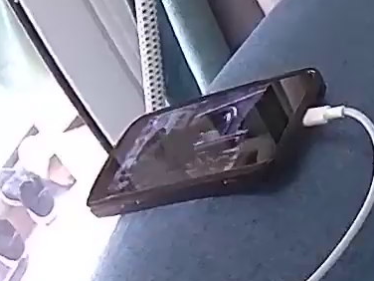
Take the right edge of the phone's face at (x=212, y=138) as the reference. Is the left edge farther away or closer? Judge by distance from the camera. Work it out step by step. Normal (right, down, forward): [-0.57, -0.70, -0.44]
Result: Farther away
